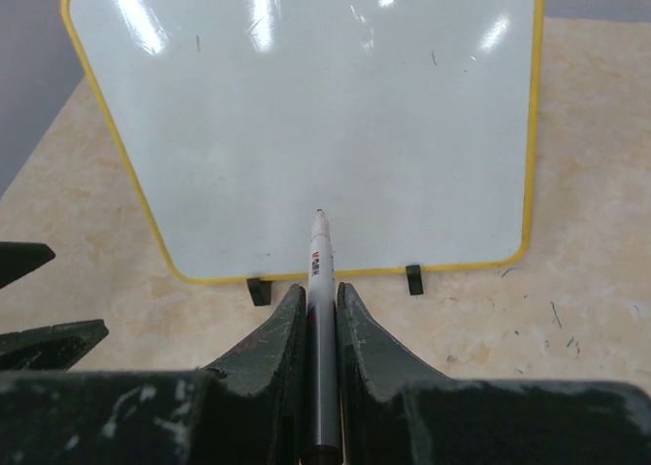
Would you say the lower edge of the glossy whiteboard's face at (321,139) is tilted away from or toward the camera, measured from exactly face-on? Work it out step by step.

Normal (right, down, forward): (-0.15, 0.49, -0.86)
Result: away from the camera

